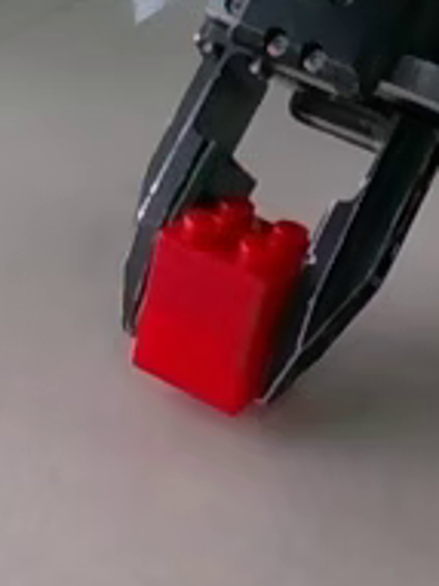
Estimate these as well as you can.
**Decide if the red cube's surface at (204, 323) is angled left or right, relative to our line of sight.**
Left

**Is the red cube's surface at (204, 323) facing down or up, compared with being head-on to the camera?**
Down

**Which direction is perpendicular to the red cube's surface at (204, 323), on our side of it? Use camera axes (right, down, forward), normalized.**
[-0.47, 0.35, -0.81]

